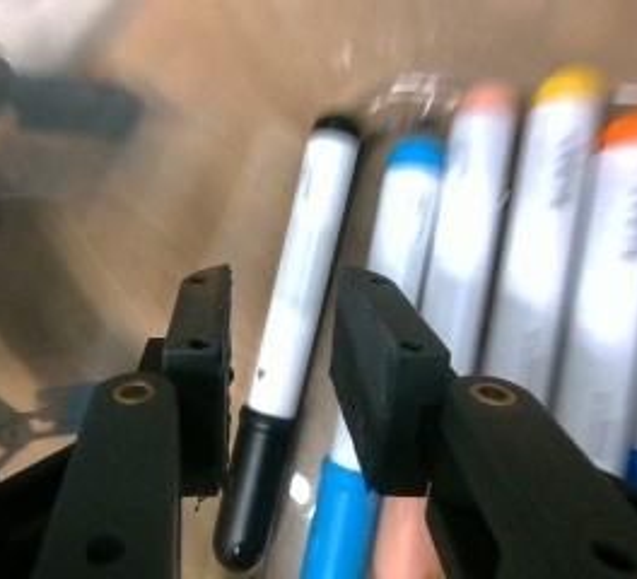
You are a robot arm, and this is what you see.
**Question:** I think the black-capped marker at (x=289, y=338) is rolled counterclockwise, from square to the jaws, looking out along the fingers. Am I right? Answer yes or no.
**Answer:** No.

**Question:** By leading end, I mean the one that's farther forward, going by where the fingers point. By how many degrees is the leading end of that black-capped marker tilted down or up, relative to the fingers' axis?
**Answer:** Up by 71 degrees.

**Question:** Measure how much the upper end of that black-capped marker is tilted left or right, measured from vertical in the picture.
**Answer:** Right by 13 degrees.

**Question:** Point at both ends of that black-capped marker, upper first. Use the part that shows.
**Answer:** (x=339, y=116) and (x=236, y=571)

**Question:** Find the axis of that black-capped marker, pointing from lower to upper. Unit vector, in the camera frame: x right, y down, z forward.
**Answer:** [0.22, -0.97, 0.05]

